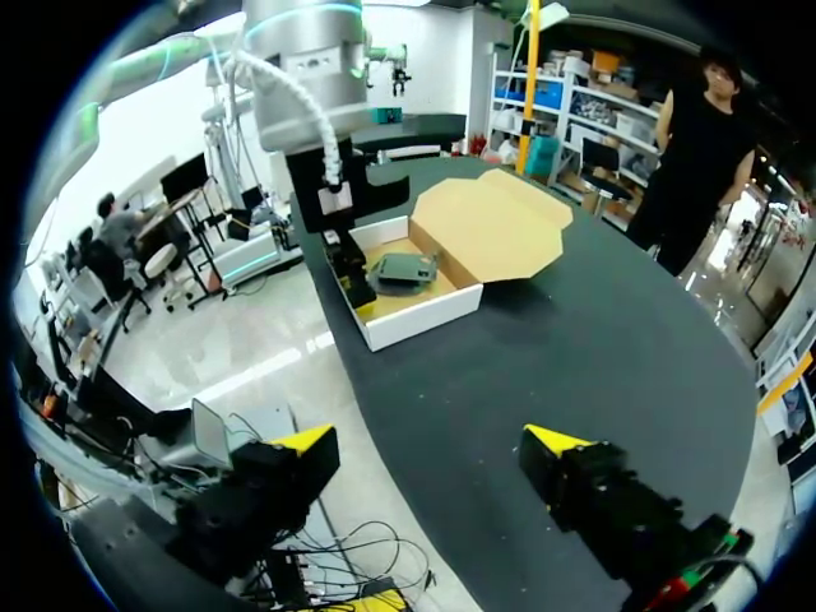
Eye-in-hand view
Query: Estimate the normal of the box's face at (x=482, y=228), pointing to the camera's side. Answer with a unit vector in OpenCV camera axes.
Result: x=-0.31, y=-0.53, z=-0.79
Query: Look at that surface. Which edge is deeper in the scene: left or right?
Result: Left.
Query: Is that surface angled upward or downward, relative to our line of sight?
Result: Up.
